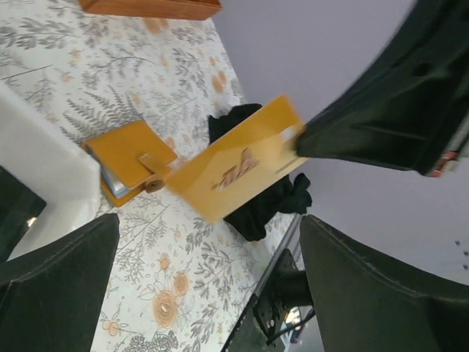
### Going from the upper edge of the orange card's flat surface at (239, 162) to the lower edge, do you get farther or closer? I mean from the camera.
Farther.

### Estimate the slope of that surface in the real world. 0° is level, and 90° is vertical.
63°.

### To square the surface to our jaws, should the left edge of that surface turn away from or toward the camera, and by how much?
Turn it 14° away from the camera.

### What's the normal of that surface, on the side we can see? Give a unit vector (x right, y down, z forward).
x=0.29, y=0.57, z=-0.77

